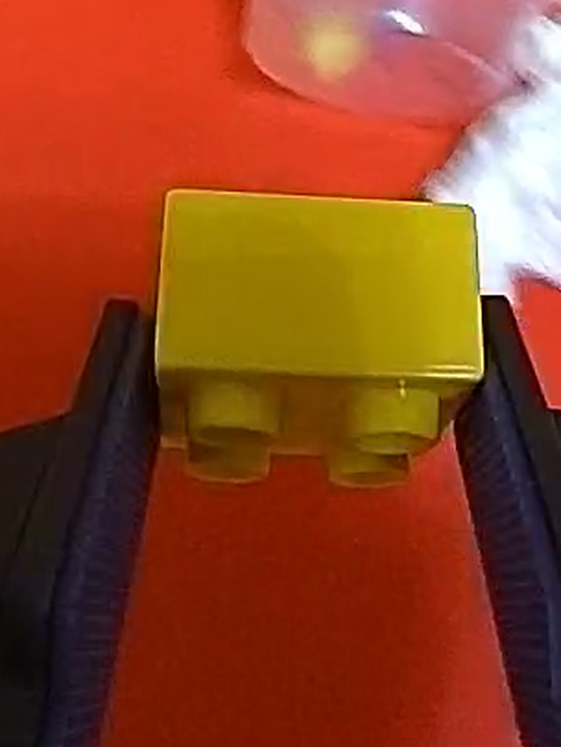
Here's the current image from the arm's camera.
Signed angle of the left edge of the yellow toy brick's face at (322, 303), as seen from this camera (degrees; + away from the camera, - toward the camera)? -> -6
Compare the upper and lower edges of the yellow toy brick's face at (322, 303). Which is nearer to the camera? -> Lower
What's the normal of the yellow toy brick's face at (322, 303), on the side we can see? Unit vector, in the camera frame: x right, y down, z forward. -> [0.06, -0.32, -0.95]
